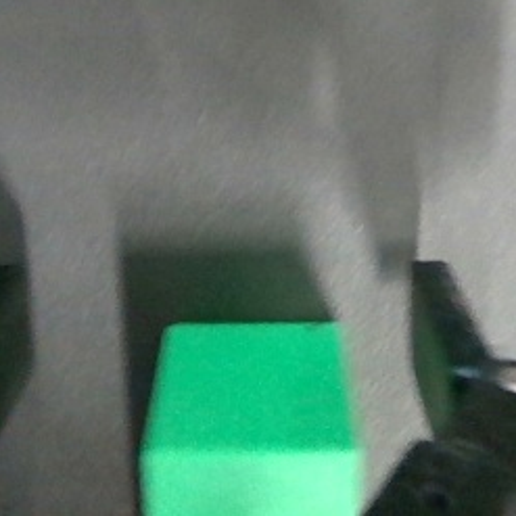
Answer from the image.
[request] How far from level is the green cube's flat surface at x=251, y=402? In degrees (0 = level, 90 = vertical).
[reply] 86°
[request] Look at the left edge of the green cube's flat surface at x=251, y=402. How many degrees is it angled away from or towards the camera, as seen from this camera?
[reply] 0°
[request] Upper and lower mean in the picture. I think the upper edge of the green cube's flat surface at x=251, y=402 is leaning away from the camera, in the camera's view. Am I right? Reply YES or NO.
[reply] YES
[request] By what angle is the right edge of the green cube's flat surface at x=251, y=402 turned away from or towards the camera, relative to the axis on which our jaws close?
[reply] 2° away from the camera
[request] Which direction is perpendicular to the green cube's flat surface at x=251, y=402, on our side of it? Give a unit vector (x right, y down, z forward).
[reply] x=0.01, y=-0.88, z=-0.47
